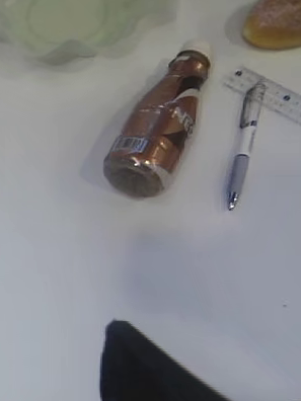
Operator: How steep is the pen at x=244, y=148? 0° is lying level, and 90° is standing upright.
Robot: 1 degree
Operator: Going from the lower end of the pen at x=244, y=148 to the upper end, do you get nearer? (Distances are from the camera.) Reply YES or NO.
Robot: NO
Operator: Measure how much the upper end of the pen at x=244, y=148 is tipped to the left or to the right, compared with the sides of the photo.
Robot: to the right by 11 degrees
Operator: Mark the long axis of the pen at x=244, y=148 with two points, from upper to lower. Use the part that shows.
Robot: x=257, y=82 and x=231, y=210
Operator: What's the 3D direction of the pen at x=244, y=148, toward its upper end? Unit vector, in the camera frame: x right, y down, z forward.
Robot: x=0.21, y=-0.85, z=0.48
